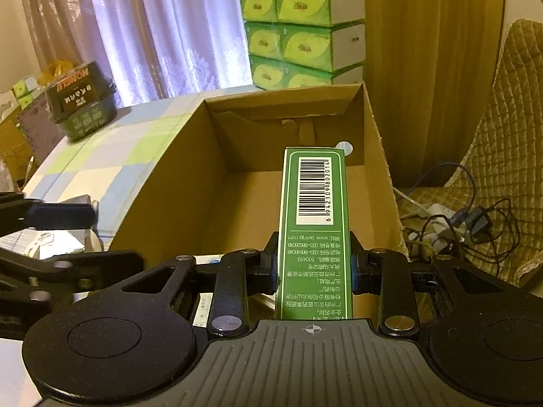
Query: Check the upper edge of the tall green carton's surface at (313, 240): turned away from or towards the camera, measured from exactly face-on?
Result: Away.
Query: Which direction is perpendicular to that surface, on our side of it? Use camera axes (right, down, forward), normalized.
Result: [-0.13, -0.50, -0.86]
